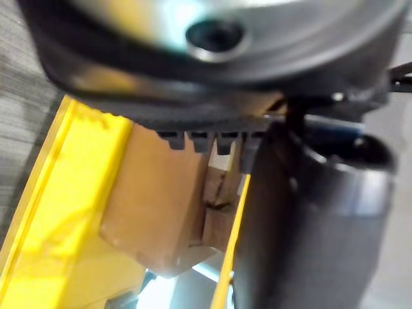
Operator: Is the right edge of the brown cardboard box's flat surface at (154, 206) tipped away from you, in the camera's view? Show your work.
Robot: Normal (right, down, forward): (-0.46, -0.15, -0.88)
Result: No.
